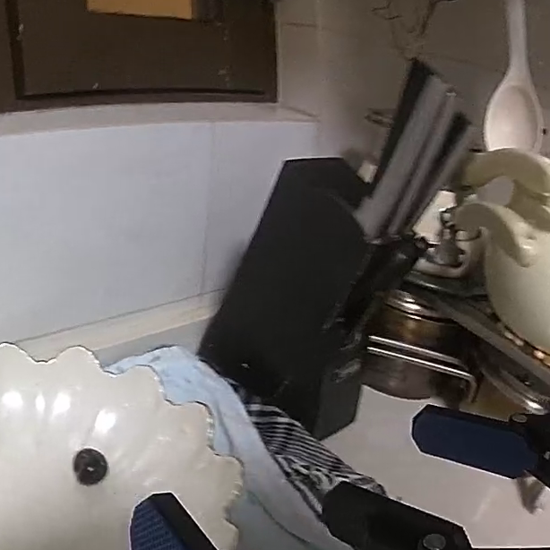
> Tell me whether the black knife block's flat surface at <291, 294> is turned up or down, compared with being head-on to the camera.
Down.
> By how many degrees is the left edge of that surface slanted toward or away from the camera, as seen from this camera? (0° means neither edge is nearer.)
41° away.
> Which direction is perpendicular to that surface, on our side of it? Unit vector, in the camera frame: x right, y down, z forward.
x=-0.66, y=0.18, z=-0.73
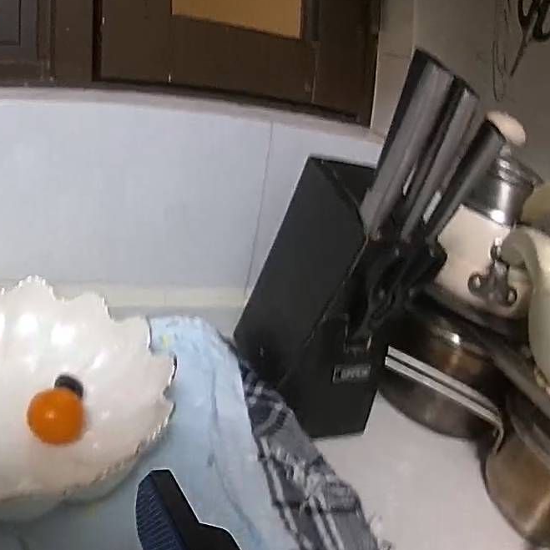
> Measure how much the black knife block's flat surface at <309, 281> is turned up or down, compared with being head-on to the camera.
2° up.
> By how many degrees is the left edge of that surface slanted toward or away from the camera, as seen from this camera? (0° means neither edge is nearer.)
57° away.
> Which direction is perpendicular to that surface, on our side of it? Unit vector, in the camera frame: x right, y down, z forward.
x=-0.88, y=-0.02, z=-0.48
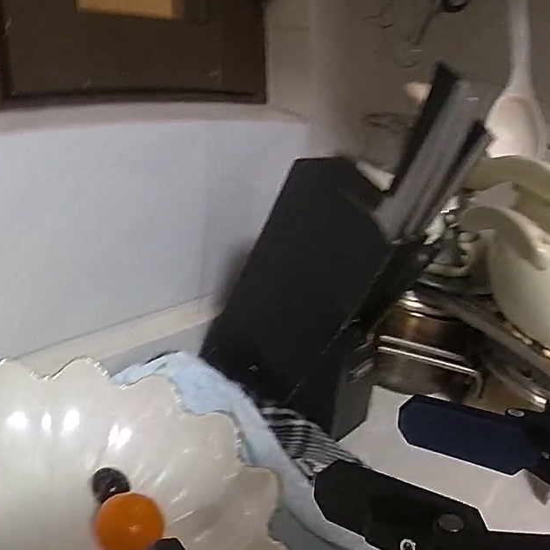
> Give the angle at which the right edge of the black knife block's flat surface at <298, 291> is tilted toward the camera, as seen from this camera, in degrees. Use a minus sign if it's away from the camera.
35
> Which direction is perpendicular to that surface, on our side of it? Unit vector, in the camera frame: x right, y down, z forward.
x=-0.59, y=0.21, z=-0.78
